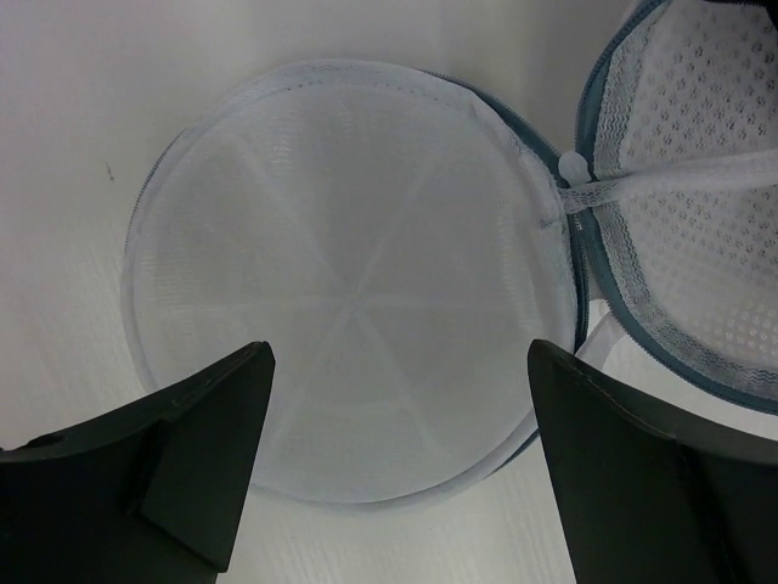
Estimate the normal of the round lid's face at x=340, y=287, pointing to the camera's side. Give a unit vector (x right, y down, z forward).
x=0.02, y=0.22, z=-0.98
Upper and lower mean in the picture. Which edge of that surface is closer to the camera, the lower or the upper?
The upper edge.
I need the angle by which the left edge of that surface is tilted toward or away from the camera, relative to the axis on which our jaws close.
3 degrees toward the camera.
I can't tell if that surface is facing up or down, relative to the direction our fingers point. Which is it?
Up.
